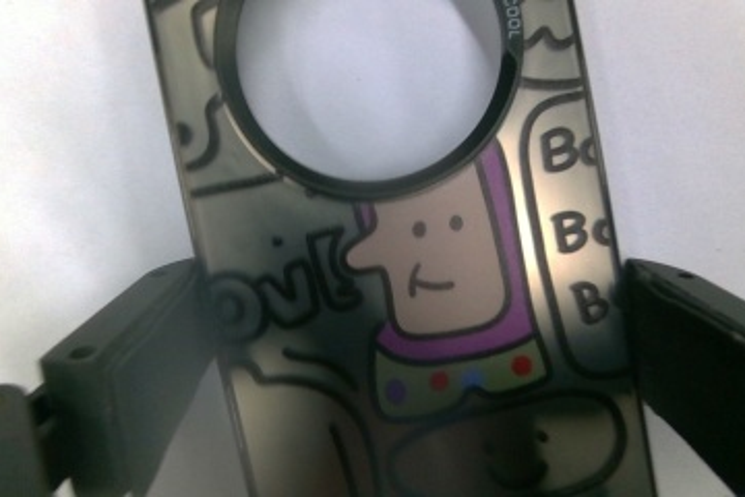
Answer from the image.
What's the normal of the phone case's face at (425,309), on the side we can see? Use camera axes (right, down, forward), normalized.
[-0.03, 0.09, -1.00]

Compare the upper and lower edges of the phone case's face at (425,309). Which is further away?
lower

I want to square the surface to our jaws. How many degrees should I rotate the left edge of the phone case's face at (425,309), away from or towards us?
turn it towards us by 2°

